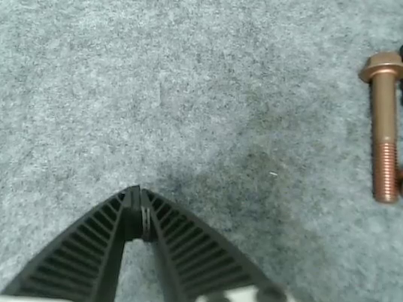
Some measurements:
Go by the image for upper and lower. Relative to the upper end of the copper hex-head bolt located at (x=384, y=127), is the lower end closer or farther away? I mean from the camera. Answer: closer
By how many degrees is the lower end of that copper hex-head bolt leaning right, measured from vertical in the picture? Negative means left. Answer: 0
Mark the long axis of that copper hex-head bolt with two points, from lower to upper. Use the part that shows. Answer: (x=384, y=202) and (x=383, y=52)
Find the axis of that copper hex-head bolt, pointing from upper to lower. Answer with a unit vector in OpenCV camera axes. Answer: (-0.16, 0.94, -0.30)
